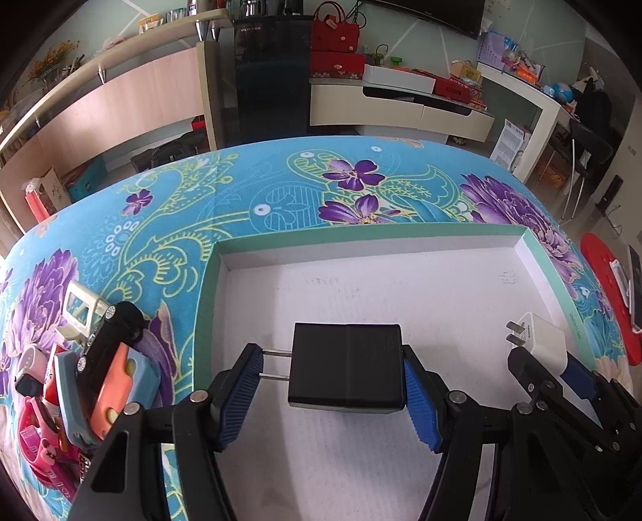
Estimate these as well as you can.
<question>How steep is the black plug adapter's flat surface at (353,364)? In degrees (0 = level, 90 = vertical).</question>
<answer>12°</answer>
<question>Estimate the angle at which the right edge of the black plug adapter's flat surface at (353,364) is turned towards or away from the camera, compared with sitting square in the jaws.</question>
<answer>9° towards</answer>
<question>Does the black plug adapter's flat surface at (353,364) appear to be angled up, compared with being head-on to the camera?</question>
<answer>yes</answer>
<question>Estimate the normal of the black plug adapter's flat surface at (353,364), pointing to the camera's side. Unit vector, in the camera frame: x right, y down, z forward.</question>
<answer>x=-0.15, y=-0.65, z=-0.75</answer>
